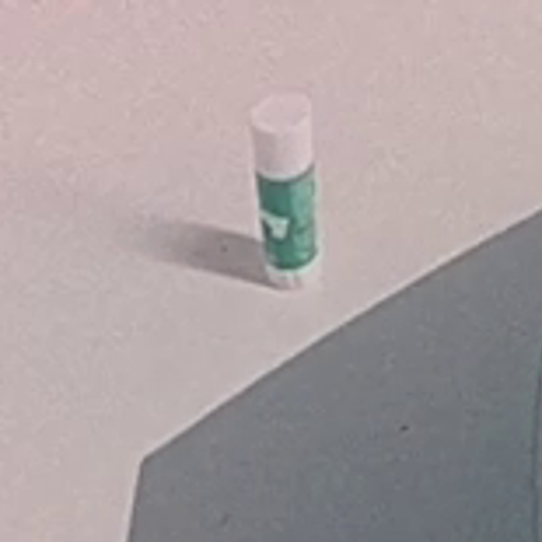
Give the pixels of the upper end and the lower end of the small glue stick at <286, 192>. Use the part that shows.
<280, 95> and <295, 288>
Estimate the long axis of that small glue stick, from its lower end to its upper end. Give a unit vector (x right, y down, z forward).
(-0.10, -0.64, -0.76)
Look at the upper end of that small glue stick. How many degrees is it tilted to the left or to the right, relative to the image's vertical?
4° to the left
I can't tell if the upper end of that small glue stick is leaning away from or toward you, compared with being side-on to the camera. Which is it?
toward me
